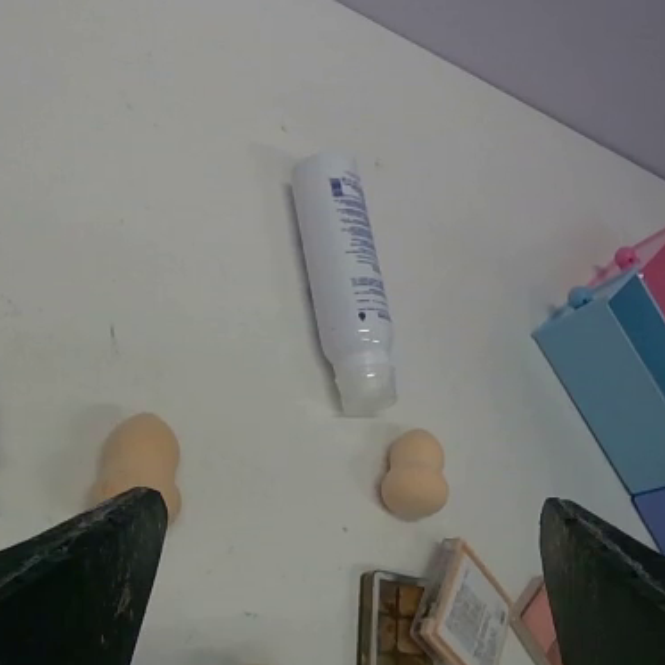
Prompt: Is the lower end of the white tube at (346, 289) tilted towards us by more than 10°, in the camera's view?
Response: Yep.

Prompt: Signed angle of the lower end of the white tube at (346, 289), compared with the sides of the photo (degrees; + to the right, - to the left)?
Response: 11

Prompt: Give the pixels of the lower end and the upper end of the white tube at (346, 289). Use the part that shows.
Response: (372, 415) and (319, 154)

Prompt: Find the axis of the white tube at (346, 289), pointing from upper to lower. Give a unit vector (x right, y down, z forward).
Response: x=0.18, y=0.93, z=-0.32

